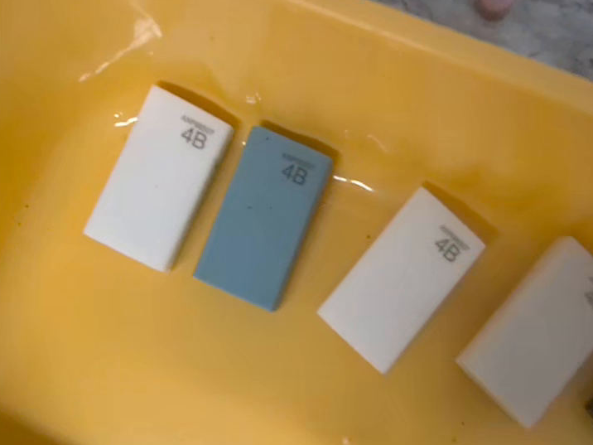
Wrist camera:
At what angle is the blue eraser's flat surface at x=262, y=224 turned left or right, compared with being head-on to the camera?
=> 8 deg left.
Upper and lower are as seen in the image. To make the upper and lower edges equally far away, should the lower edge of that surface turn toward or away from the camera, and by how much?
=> Turn it 4 deg away from the camera.
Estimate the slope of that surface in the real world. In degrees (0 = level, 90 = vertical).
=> 8 deg.
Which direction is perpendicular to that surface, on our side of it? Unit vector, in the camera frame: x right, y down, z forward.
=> x=-0.07, y=-0.06, z=-1.00
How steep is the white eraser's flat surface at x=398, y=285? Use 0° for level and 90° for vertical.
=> 9 deg.
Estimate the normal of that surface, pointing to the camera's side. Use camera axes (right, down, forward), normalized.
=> x=-0.05, y=-0.06, z=-1.00
